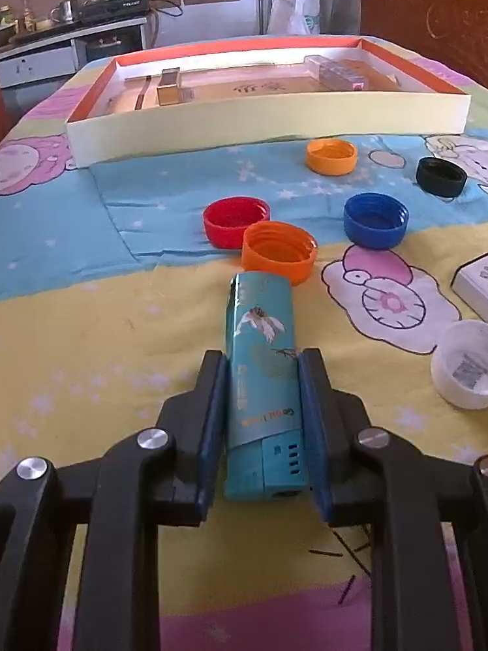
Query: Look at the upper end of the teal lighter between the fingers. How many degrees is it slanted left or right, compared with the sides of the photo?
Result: 2° left
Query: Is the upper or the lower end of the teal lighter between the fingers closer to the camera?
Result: lower
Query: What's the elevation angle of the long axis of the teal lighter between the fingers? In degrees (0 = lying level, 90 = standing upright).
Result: 3°
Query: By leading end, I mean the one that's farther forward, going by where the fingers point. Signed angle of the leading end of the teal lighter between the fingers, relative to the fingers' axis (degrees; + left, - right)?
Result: 2
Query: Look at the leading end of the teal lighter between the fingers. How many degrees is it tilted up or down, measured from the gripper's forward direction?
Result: 28° up
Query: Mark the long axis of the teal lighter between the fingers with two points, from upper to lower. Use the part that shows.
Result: [258, 271] and [268, 500]
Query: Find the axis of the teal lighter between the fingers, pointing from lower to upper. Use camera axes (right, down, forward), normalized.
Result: [0.00, -0.80, 0.60]
